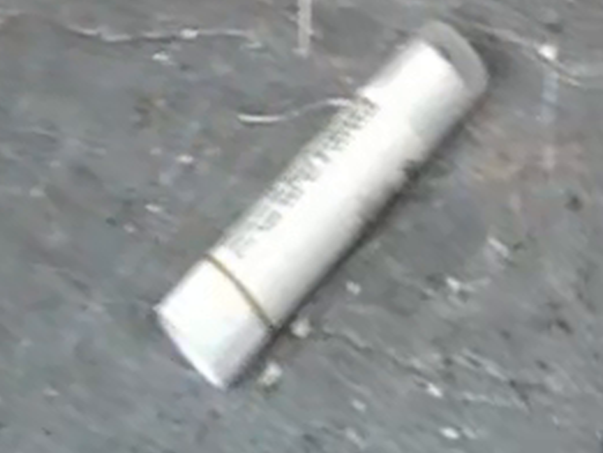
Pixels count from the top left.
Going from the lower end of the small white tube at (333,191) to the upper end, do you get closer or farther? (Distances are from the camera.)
Farther
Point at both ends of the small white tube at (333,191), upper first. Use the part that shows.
(466,40) and (184,358)
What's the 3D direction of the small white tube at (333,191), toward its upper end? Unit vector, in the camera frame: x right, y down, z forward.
[0.69, -0.70, 0.18]
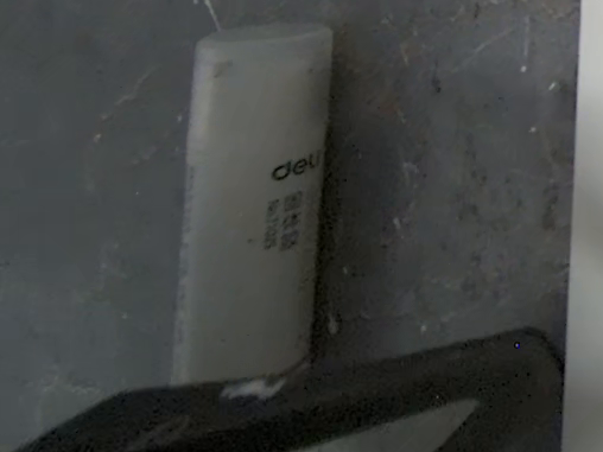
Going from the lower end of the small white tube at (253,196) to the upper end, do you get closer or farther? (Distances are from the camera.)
Closer
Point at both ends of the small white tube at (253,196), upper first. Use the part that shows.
(273,25) and (231,387)
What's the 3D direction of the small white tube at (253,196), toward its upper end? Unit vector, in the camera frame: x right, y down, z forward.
[-0.04, -0.95, -0.32]
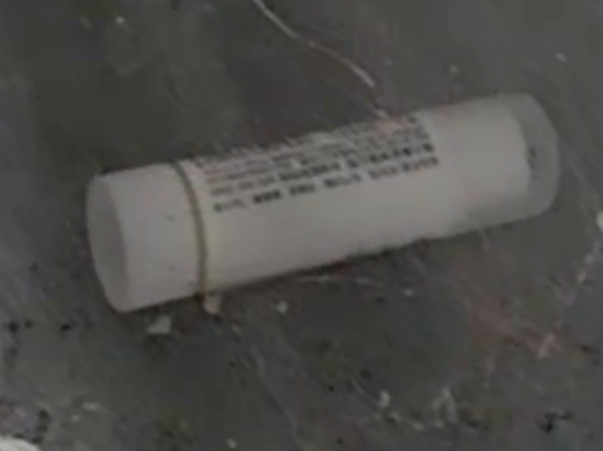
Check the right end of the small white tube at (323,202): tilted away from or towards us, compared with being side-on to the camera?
Away
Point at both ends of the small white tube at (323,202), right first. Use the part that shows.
(557,141) and (91,261)
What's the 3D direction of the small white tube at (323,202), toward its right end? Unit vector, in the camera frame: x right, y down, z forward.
[0.91, -0.22, 0.35]
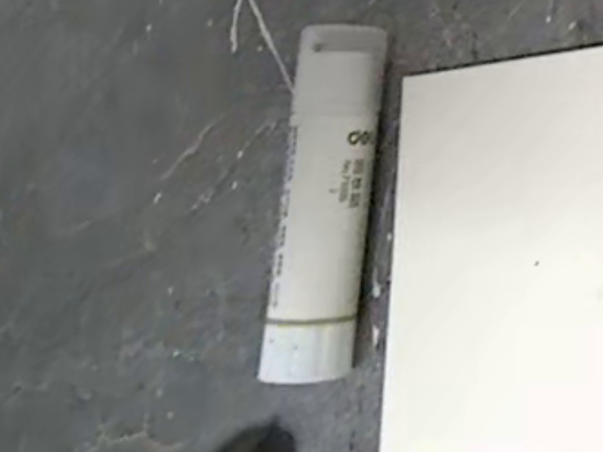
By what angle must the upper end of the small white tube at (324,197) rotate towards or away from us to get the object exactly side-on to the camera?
Turn it 2 degrees away from us
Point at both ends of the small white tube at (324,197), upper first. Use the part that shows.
(344,25) and (302,383)
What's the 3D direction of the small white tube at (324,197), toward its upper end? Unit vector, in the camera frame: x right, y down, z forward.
[0.05, -1.00, -0.05]
